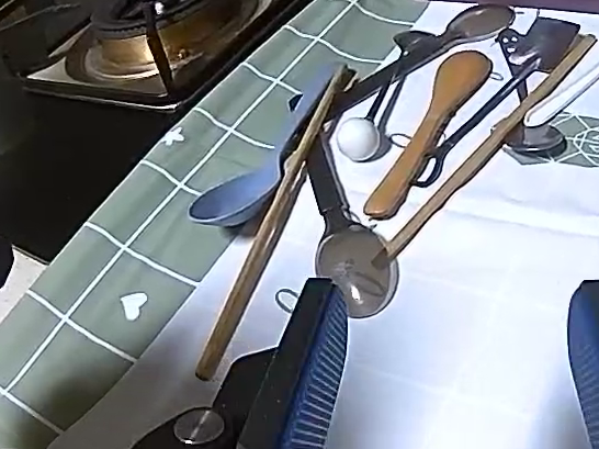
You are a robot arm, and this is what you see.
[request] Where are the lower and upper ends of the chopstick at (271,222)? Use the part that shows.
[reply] (205,381) and (343,65)
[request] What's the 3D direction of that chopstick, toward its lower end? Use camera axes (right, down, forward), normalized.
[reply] (-0.31, 0.75, -0.58)
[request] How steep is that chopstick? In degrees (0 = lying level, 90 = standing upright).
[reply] 3 deg
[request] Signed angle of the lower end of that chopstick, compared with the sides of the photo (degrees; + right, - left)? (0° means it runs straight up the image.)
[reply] -24
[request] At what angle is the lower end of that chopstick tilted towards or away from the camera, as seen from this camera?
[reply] 37 deg towards the camera
